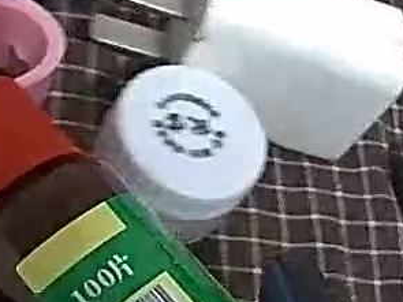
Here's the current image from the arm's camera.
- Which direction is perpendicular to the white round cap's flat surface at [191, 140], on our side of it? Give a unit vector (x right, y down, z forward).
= x=0.35, y=-0.53, z=-0.77
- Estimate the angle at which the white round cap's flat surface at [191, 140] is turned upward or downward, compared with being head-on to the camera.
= Up by 35 degrees
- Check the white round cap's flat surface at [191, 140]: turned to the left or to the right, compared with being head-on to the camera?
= Right
